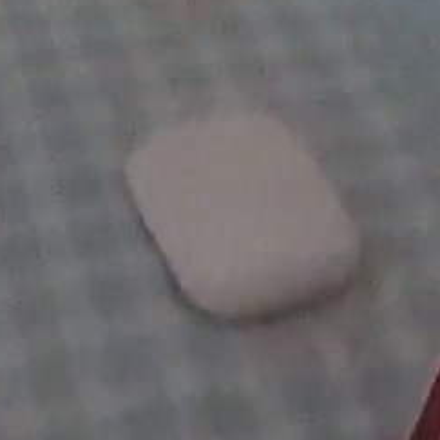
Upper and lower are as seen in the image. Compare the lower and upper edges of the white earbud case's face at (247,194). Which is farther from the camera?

Upper

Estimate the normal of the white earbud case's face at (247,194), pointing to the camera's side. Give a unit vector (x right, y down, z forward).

(-0.02, -0.75, -0.66)

